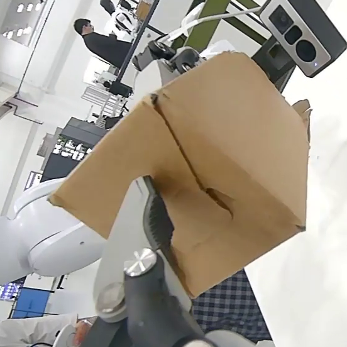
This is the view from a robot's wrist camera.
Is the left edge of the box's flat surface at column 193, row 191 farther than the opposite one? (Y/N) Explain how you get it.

Normal (right, down, forward): [-0.41, 0.51, -0.76]
Result: Y

